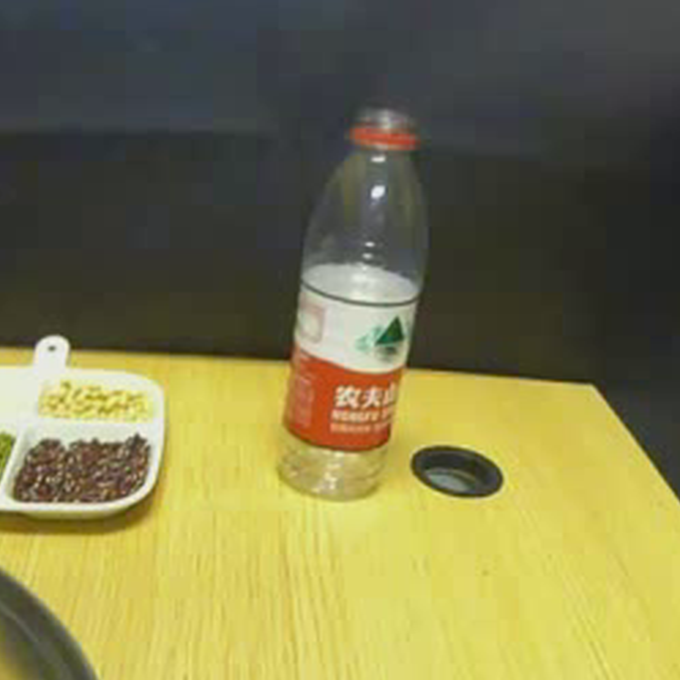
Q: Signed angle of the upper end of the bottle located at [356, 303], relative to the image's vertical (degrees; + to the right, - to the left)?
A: 8
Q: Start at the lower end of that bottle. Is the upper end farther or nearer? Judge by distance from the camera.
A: nearer
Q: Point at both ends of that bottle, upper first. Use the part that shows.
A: [381, 109] and [325, 497]
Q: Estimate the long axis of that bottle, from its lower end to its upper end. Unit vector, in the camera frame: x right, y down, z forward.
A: [0.13, -0.96, -0.23]
